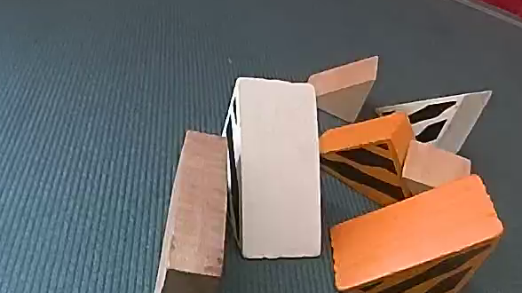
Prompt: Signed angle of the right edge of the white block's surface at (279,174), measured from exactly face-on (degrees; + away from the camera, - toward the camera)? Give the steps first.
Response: Normal (right, down, forward): x=0.38, y=-0.11, z=-0.92
Result: 24

